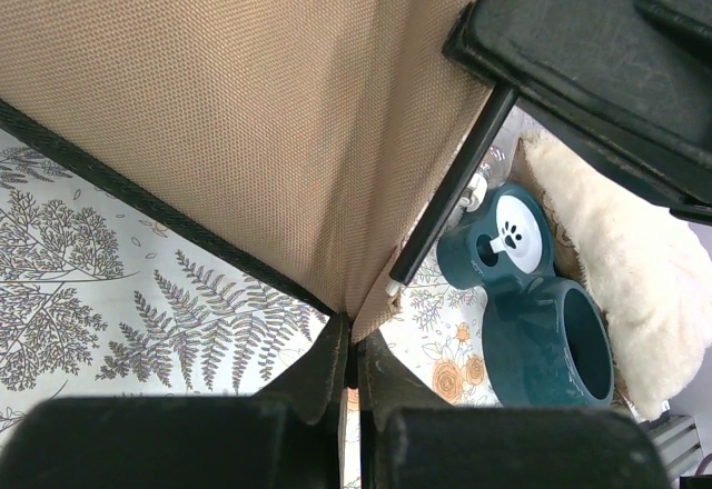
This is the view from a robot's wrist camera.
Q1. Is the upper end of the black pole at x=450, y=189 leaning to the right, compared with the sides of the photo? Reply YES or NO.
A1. YES

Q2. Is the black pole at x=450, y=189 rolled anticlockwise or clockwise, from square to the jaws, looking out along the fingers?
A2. Clockwise

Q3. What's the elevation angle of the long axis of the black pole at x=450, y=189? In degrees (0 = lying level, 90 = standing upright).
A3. 42 degrees

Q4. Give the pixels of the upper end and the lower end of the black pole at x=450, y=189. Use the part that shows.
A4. x=510, y=85 and x=397, y=282

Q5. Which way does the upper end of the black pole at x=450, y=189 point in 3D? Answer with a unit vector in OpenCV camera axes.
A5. [0.46, -0.86, -0.21]

